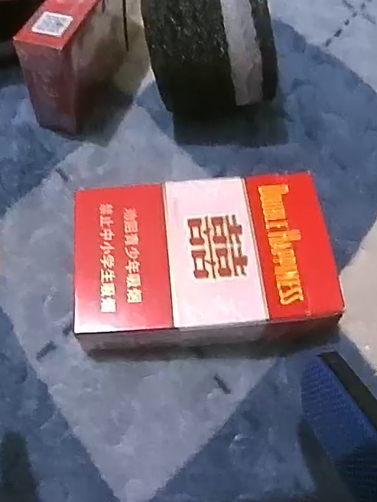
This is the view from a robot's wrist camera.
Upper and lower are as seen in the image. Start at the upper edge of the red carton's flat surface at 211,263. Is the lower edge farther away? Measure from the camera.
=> No
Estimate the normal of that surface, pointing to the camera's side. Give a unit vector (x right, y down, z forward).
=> x=0.03, y=-0.40, z=-0.91
